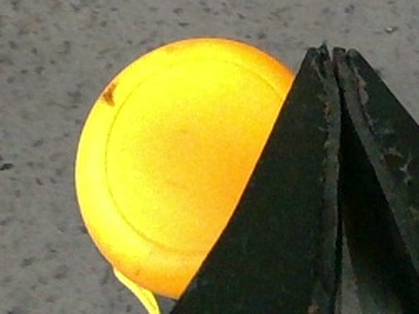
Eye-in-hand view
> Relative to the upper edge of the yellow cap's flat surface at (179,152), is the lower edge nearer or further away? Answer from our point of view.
nearer
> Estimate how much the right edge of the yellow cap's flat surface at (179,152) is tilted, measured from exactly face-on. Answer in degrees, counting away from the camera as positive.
-8
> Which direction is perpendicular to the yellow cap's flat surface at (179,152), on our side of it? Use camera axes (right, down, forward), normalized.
[-0.09, -0.23, -0.97]
